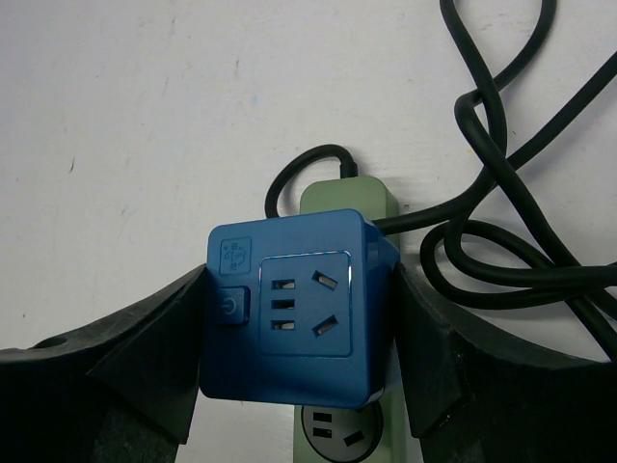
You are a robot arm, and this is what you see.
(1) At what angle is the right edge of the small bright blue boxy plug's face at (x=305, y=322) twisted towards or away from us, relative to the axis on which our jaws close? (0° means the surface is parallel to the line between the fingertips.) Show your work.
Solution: Normal (right, down, forward): x=-0.39, y=-0.28, z=-0.88
Line between the fingertips: x=1.00, y=0.00, z=-0.03
Result: Towards by 21 deg.
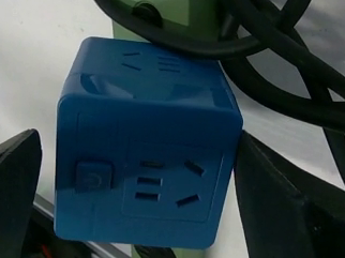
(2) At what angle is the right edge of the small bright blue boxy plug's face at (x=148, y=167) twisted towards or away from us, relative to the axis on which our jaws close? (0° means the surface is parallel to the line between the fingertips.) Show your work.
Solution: Normal (right, down, forward): x=0.07, y=0.48, z=-0.87
Line between the fingertips: x=1.00, y=0.00, z=0.04
Result: Away by 2 deg.
